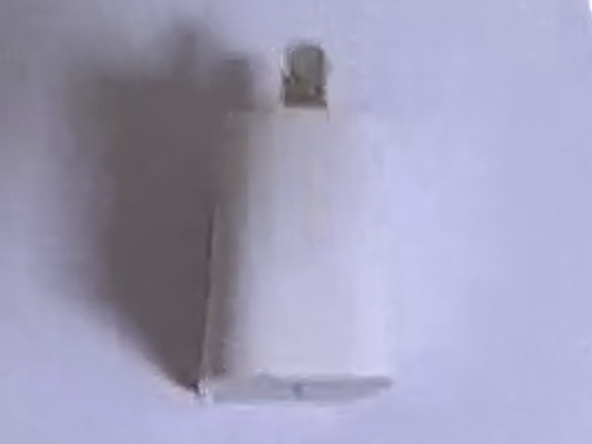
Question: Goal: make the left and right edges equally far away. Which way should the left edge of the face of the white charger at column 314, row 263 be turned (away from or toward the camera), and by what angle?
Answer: 0°

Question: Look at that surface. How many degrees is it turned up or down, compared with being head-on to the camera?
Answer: up by 9°

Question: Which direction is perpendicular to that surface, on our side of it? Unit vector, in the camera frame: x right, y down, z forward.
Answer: x=-0.01, y=-0.18, z=-0.98

